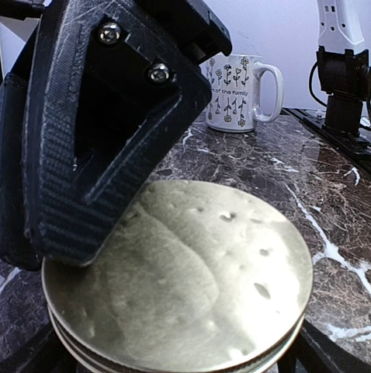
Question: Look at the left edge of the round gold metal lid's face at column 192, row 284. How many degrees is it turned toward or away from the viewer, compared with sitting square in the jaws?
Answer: 1 degree toward.

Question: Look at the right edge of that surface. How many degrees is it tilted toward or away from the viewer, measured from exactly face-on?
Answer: 3 degrees away.

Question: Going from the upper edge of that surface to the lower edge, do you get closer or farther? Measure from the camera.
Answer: Closer.

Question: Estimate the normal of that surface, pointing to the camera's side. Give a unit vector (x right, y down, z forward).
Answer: (0.02, -0.86, -0.52)

